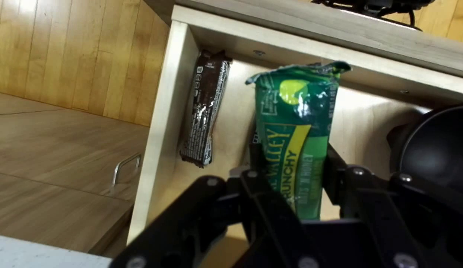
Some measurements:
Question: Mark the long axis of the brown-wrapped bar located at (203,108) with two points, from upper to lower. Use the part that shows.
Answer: (214,48) and (192,166)

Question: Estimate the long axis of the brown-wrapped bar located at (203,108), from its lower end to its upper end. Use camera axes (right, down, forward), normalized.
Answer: (0.18, -0.98, -0.04)

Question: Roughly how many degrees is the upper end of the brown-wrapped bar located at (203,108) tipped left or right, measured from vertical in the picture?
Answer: 10° right

